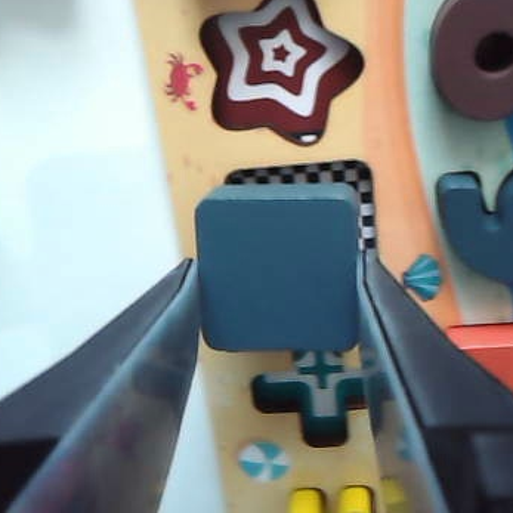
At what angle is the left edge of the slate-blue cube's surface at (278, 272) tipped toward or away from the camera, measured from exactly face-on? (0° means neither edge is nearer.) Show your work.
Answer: Normal (right, down, forward): [-0.15, 0.29, -0.95]
Result: 7° away
